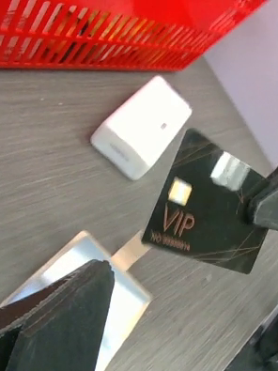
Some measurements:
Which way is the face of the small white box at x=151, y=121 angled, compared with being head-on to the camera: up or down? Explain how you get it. Normal (right, down, forward): [0.55, -0.47, -0.69]
Result: Up.
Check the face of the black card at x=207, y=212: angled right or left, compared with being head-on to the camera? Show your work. Normal (right, down, forward): [0.47, 0.16, -0.87]
Result: Right.
